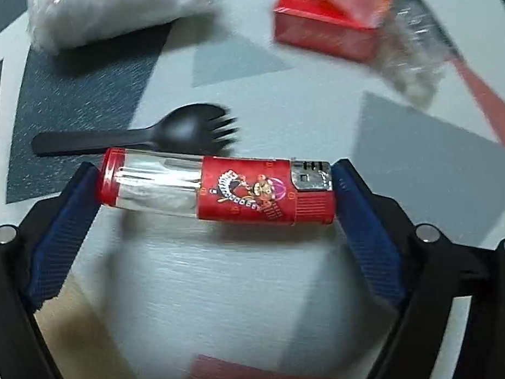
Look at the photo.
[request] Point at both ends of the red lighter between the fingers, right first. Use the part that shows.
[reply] column 335, row 194 and column 100, row 175
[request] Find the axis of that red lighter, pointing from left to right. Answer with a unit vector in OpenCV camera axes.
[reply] (1.00, 0.07, 0.02)
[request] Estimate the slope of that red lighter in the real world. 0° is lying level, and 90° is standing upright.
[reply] 1 degree
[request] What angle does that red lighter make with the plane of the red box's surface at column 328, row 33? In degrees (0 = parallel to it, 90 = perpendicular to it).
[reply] 17 degrees
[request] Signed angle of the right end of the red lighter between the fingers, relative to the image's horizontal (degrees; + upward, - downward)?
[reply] -5
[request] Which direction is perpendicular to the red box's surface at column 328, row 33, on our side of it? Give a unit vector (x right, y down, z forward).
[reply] (-0.34, 0.84, -0.42)
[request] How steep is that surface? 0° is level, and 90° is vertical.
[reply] 83 degrees
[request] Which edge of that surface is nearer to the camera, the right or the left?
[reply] right
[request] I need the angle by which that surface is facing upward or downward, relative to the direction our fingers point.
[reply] 32 degrees down
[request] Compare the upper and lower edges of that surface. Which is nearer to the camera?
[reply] upper
